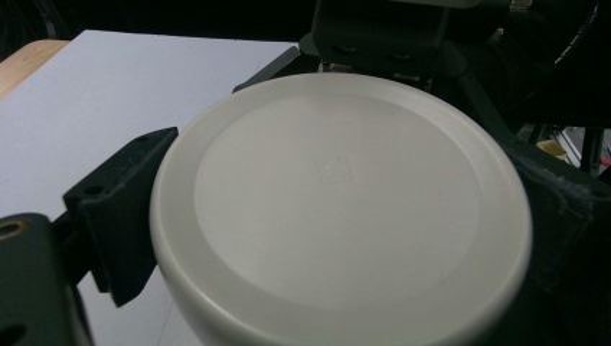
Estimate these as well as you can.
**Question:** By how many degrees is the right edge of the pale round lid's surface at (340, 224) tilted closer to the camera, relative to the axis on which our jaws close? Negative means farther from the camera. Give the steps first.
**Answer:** Normal (right, down, forward): [0.00, -0.63, -0.77]
Line between the fingertips: [1.00, 0.00, 0.00]
Result: 0

